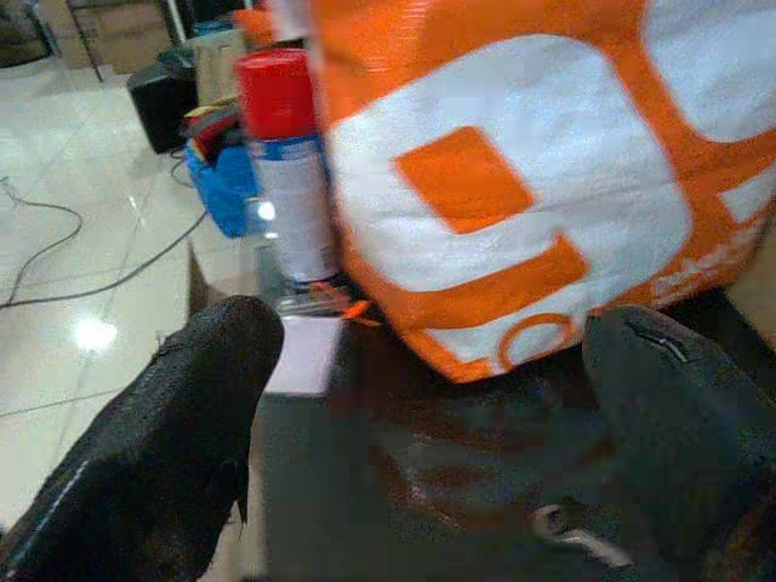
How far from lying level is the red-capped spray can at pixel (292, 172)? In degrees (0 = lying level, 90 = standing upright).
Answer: 86 degrees
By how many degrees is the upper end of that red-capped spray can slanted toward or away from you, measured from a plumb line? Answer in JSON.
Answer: {"direction": "away", "degrees": 2}
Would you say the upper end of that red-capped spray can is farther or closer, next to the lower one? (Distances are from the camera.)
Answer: closer
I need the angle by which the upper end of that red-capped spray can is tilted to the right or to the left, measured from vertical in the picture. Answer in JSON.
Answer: {"direction": "left", "degrees": 11}
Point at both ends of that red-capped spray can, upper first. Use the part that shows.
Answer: (269, 50) and (312, 281)
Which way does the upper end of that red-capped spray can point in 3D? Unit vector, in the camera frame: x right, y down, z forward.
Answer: [-0.06, -0.78, -0.62]
